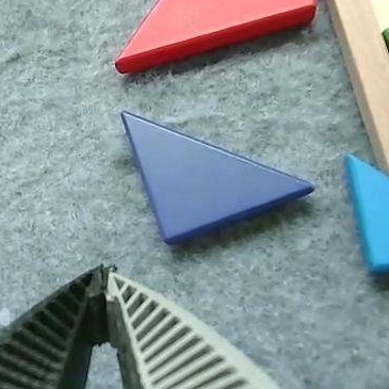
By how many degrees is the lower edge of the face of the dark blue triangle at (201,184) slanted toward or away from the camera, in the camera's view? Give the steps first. Normal (right, down, forward): [-0.12, -0.26, -0.96]
Result: toward by 16°
